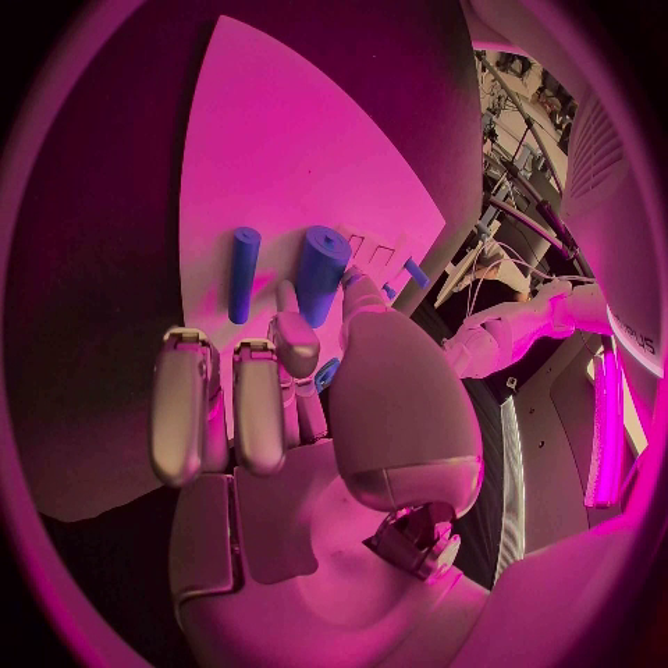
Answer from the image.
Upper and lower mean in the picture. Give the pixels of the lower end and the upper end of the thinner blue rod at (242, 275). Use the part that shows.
(237, 323) and (249, 227)

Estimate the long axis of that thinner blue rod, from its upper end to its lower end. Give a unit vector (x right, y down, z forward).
(-0.42, 0.66, 0.63)

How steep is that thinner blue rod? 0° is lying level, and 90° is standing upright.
1°

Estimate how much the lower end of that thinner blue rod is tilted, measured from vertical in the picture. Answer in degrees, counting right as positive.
-7

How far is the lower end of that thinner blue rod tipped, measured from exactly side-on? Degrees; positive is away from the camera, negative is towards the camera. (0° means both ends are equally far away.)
36

